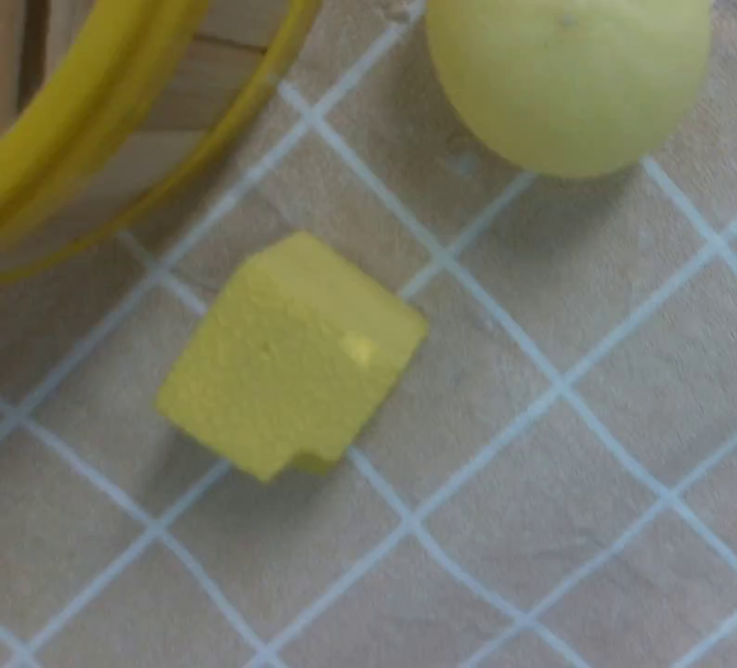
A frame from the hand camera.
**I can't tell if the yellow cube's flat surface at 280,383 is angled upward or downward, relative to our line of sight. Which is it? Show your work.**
Normal (right, down, forward): x=-0.25, y=0.17, z=-0.95
Result: Down

